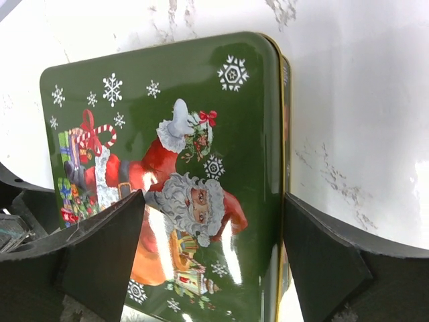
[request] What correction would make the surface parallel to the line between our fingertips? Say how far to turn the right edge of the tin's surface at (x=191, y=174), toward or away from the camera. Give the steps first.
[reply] Normal (right, down, forward): [-0.44, 0.17, -0.88]
Line between the fingertips: [1.00, -0.01, 0.01]
Result: turn it 27 deg away from the camera
